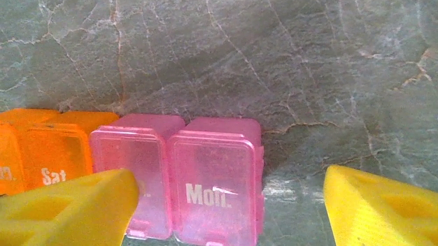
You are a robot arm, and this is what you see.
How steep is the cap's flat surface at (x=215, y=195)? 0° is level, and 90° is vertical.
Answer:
4°.
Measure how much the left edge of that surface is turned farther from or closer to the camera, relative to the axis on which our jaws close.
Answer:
12° farther.
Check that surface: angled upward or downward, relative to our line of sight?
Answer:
Down.
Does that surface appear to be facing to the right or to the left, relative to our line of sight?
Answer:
Left.
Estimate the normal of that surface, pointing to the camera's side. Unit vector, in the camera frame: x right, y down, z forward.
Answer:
[-0.24, 0.40, -0.89]
